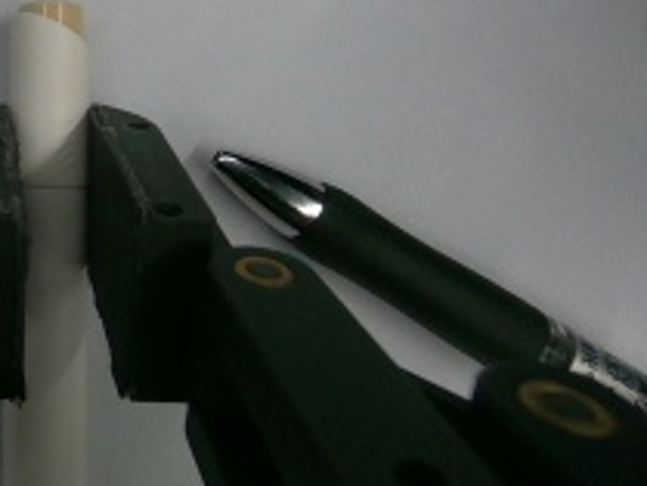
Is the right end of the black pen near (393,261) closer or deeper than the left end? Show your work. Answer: Ends: right (644,408); left (215,156)
Axis, left to right (right, down, forward): [0.78, 0.48, 0.40]
Result: Deeper
